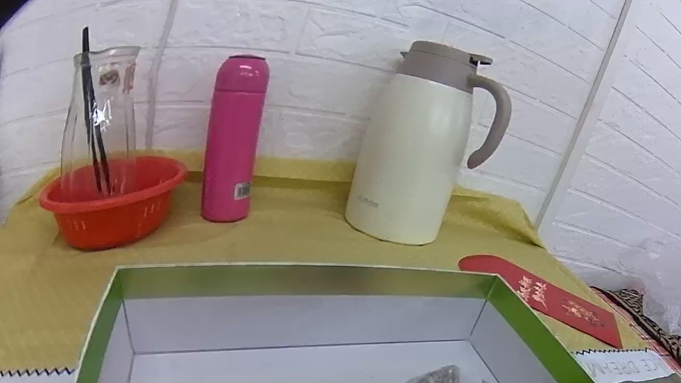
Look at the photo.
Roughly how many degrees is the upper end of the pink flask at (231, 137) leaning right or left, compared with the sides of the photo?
right by 8°

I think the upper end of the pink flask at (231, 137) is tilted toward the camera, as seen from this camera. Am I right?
yes

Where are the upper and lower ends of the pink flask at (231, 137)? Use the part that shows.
(247, 55) and (223, 222)

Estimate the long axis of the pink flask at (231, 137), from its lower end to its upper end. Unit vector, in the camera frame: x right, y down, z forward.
(0.17, -0.95, -0.25)

